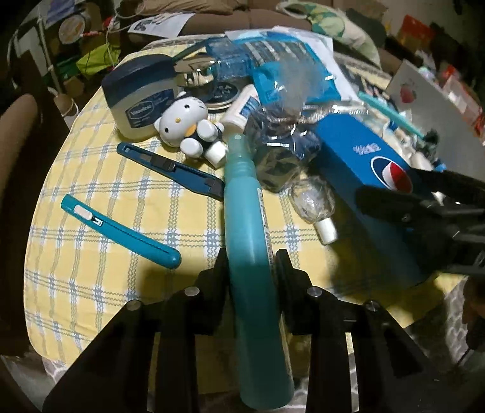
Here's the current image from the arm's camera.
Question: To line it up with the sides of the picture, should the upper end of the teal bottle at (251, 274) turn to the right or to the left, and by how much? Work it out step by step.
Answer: Ends: upper (235, 133); lower (271, 409)
Result: Turn it right by 7 degrees

